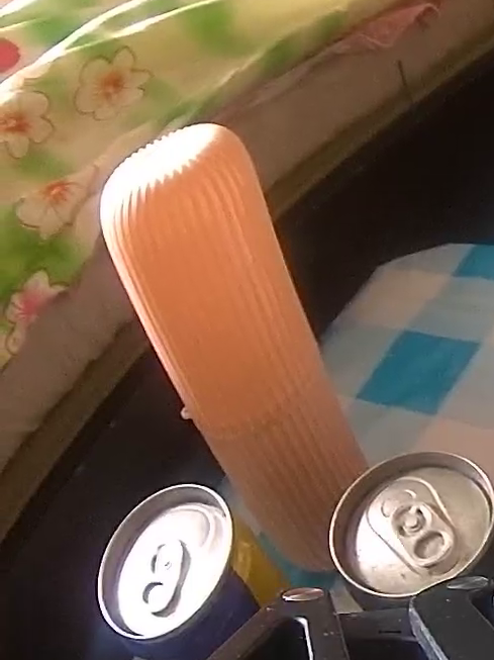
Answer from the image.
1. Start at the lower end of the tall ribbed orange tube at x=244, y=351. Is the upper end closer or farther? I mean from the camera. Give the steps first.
Ends: upper x=181, y=128; lower x=337, y=565
Axis, lower to upper (right, down, forward): (-0.32, -0.81, -0.49)
Result: closer
